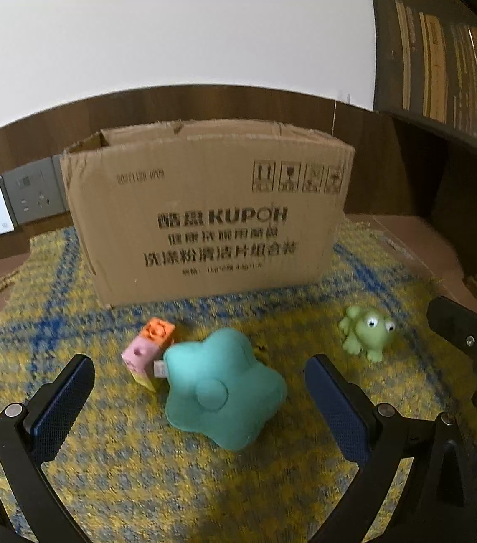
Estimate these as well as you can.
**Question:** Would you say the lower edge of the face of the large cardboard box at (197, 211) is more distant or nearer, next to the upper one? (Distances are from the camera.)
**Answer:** more distant

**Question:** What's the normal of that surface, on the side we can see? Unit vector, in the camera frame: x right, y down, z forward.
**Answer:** x=0.24, y=0.63, z=-0.74

